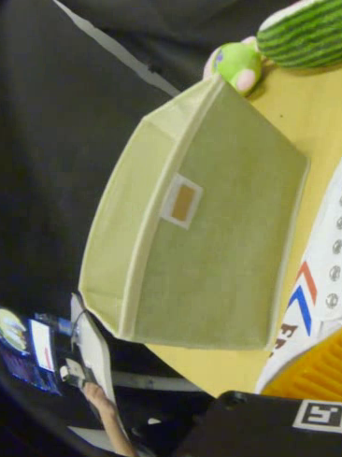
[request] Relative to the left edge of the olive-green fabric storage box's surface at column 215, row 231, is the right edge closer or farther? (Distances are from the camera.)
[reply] Farther
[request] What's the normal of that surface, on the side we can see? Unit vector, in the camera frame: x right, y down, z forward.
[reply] (0.43, 0.02, -0.90)
